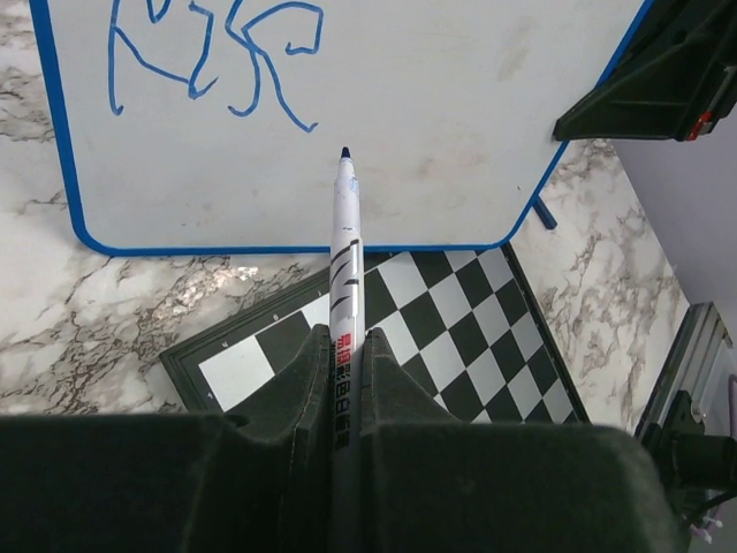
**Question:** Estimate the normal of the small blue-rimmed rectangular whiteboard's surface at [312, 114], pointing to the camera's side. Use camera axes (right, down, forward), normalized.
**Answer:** x=0.34, y=0.67, z=-0.66

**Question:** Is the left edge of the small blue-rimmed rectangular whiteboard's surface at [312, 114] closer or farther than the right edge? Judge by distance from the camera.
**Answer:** Closer.

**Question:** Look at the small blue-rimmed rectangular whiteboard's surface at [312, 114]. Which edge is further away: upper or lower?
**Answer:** The lower edge.

